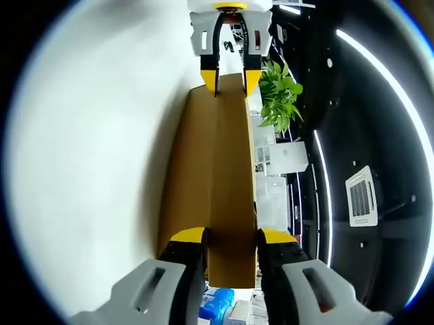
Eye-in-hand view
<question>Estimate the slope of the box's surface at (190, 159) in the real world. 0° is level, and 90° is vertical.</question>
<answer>83 degrees.</answer>
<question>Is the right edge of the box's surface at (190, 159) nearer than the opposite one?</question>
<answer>Yes.</answer>
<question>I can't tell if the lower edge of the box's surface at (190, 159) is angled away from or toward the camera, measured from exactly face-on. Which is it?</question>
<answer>Toward.</answer>
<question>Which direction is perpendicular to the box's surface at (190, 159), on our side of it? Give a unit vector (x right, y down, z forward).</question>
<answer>[-0.49, -0.42, -0.77]</answer>
